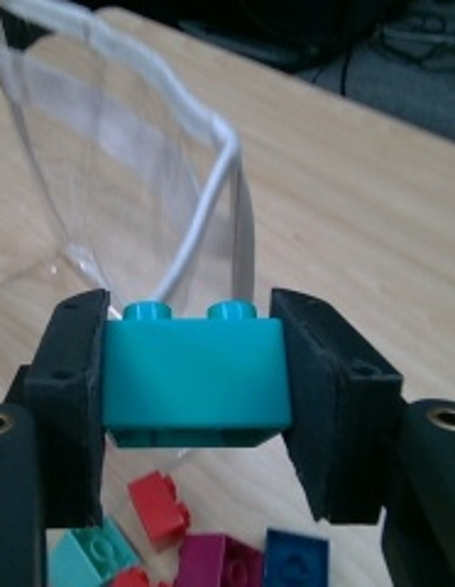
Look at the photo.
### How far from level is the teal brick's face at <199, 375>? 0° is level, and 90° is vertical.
16 degrees.

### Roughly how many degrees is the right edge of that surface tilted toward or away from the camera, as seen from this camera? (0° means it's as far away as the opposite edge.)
7 degrees away from the camera.

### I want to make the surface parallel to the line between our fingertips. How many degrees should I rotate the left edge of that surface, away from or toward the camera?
Turn it 1 degree away from the camera.

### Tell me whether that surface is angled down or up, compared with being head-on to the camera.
Up.

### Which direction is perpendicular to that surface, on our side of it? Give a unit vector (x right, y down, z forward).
x=0.16, y=-0.39, z=-0.91

